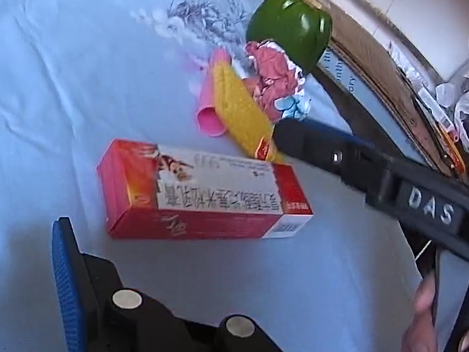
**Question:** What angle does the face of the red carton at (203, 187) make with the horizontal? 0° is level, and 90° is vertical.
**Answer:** 1 degree

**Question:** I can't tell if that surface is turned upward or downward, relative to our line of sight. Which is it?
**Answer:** Up

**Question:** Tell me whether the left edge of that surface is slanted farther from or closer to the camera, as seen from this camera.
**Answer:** Closer

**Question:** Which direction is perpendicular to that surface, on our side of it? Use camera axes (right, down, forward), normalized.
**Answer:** [0.58, -0.59, -0.56]

